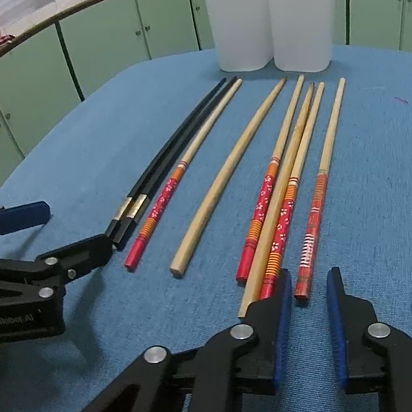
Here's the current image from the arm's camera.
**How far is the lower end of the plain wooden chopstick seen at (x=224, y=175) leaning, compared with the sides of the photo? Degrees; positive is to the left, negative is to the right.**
29

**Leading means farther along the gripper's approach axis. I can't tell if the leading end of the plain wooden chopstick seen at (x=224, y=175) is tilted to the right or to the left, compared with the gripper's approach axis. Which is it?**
Right.

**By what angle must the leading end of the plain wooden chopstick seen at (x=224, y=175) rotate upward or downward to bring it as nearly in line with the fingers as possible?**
Turn it 32 degrees down.

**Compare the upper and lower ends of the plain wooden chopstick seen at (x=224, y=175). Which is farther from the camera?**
Upper.

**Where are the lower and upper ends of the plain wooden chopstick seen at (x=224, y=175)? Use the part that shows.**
(x=174, y=277) and (x=283, y=77)

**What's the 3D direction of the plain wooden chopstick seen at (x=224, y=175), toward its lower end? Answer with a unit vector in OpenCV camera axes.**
x=-0.39, y=0.73, z=-0.57

